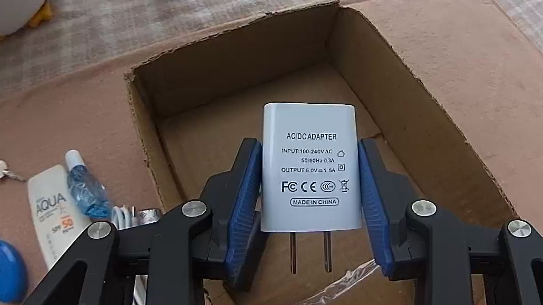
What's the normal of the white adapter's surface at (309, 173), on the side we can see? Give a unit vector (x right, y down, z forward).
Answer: (0.02, -0.10, -0.99)
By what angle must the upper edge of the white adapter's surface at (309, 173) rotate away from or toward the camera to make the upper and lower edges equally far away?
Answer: Turn it toward the camera by 2°
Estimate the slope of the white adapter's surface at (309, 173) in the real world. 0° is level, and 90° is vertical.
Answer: 16°
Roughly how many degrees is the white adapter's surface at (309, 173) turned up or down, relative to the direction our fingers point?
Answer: Up by 37°
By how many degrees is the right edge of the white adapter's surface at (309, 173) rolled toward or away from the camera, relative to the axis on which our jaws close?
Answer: Away from the camera by 7°
